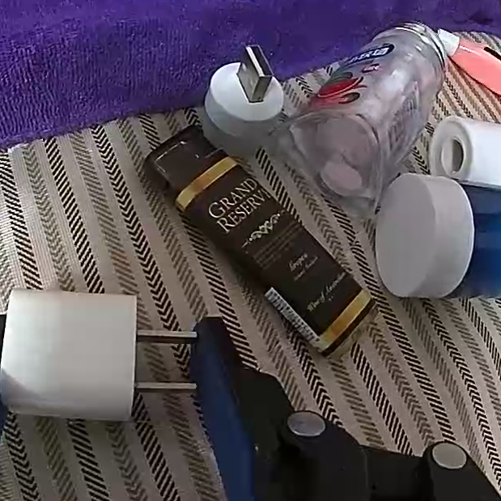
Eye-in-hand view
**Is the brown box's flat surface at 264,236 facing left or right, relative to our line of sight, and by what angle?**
16 degrees right.

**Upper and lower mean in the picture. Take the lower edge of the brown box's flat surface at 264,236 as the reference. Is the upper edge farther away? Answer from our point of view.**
Yes.

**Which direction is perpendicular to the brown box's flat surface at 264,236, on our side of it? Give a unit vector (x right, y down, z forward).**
(0.23, -0.39, -0.89)

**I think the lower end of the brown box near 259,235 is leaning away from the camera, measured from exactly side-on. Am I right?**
No.

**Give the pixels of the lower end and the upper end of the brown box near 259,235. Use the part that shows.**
349,336 and 165,137

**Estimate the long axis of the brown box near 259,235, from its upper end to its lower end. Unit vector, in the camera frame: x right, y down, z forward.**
(0.67, 0.73, -0.14)

